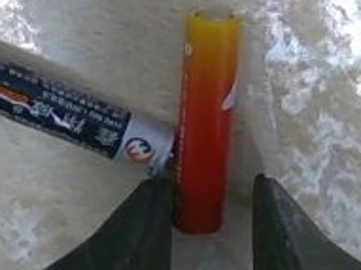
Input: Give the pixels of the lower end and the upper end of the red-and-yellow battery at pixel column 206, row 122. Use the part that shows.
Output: column 198, row 234 and column 214, row 11
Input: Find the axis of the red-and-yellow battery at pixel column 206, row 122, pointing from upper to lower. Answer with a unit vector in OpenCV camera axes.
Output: [-0.06, 0.93, 0.36]
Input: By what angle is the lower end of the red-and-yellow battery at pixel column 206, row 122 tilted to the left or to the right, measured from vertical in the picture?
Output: To the left by 4°.
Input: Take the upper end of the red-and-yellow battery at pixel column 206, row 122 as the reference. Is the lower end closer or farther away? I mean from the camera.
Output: Farther away.
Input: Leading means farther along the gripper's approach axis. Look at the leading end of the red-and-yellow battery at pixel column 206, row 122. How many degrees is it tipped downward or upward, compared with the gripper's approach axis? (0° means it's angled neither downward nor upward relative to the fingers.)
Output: Upward by 58°.
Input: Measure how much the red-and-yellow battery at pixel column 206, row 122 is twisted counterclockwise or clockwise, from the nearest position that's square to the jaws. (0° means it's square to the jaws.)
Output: Clockwise by 5°.
